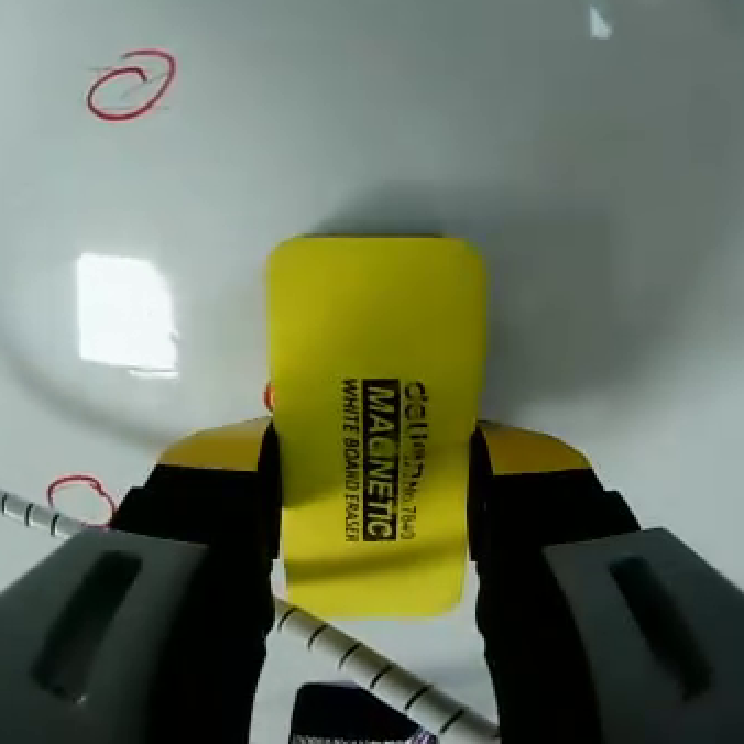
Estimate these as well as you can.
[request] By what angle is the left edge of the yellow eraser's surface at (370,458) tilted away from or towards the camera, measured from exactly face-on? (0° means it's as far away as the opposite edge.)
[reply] towards by 1°
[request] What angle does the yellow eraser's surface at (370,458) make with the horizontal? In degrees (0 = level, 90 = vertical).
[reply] 6°
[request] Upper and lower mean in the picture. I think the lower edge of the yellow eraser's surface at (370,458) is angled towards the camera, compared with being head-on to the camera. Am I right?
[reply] no
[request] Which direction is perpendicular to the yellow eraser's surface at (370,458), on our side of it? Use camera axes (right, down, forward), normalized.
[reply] x=0.01, y=0.27, z=-0.96
